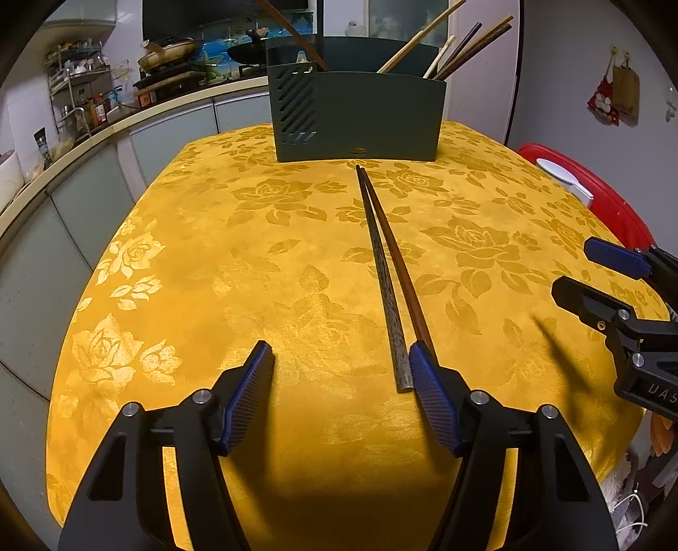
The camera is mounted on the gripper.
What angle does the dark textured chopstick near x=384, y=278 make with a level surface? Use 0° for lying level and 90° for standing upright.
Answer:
1°.
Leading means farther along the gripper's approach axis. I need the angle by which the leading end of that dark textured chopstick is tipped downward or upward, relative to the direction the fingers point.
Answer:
Up by 31°.
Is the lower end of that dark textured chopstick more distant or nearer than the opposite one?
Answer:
Nearer.
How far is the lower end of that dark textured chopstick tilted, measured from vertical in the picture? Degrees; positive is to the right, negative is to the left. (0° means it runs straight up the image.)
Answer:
12
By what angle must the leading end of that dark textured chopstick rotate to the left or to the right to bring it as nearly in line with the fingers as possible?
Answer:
Turn it right by 2°.
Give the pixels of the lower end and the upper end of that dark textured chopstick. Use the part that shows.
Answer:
x=406, y=391 and x=356, y=166
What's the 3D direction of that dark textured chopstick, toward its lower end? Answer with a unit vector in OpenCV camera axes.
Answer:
[0.04, 0.71, -0.70]
